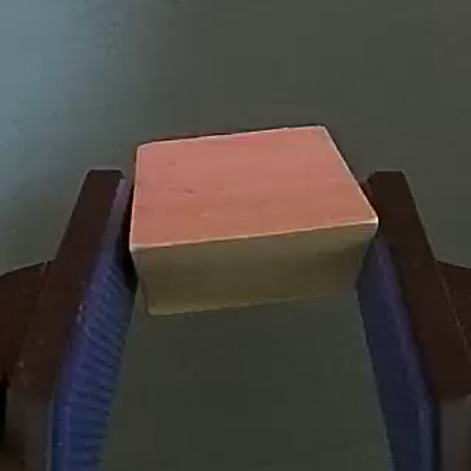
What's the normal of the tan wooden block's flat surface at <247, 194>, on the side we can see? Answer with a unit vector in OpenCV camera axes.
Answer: x=-0.05, y=-0.83, z=-0.55
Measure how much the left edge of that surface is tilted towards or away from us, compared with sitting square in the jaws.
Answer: 3° away from us
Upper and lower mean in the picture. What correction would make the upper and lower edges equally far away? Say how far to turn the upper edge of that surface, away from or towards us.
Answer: turn it 59° towards us
